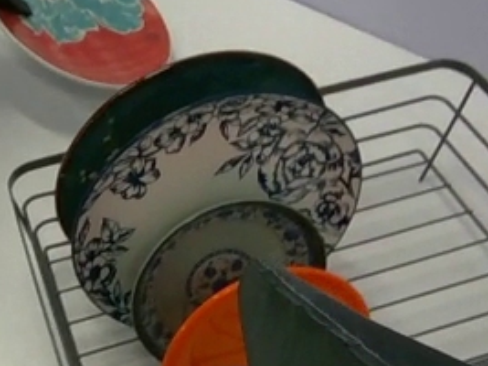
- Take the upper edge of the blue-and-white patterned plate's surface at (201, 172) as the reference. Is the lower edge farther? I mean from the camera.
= yes
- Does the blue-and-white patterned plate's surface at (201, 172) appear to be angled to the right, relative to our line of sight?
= yes
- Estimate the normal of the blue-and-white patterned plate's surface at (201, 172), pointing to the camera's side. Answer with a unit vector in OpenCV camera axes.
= x=0.41, y=0.58, z=-0.70
